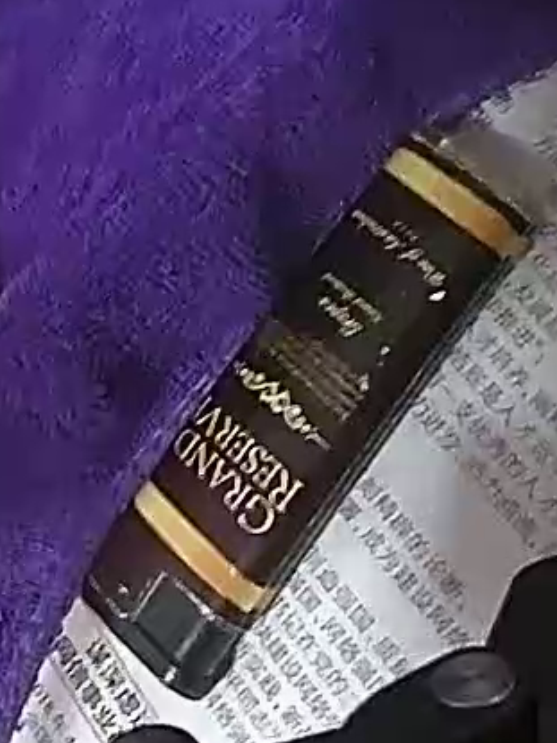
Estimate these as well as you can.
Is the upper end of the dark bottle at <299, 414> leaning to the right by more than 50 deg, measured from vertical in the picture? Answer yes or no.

no

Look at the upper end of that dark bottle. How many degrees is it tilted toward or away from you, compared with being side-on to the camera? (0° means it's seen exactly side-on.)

toward by 6 deg

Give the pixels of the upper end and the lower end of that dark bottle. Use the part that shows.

<483, 177> and <130, 658>

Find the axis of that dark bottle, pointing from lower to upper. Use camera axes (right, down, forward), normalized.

[0.61, -0.79, -0.07]

